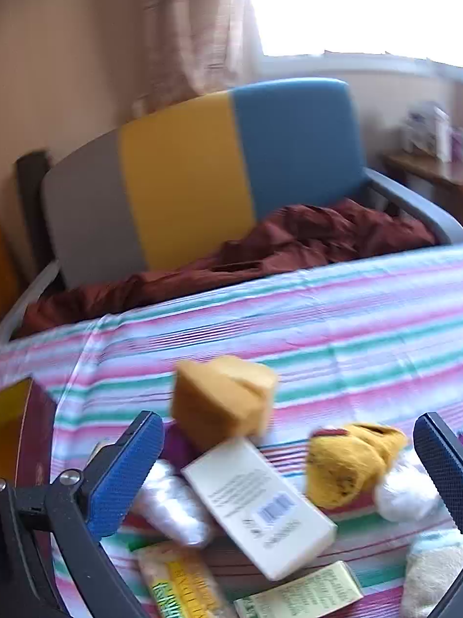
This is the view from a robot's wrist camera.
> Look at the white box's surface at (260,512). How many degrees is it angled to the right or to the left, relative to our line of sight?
12 deg to the left
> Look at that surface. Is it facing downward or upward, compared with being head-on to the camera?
upward
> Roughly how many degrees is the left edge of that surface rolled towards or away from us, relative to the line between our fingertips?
7 deg away from us
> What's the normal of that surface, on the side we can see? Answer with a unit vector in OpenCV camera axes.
[-0.23, -0.81, -0.54]
